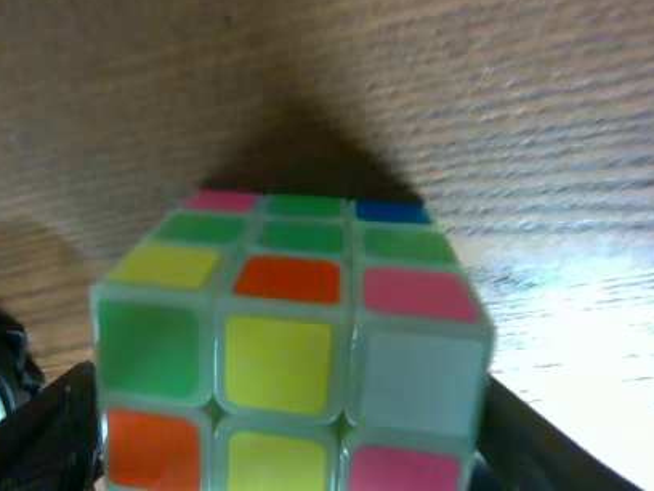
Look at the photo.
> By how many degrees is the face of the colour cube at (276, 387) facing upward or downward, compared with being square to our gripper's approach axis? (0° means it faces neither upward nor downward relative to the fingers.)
15° upward.
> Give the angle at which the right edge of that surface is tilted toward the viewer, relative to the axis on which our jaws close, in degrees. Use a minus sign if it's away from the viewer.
8
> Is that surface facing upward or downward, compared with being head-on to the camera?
Downward.
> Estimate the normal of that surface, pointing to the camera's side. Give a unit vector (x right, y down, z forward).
x=-0.02, y=0.25, z=-0.97
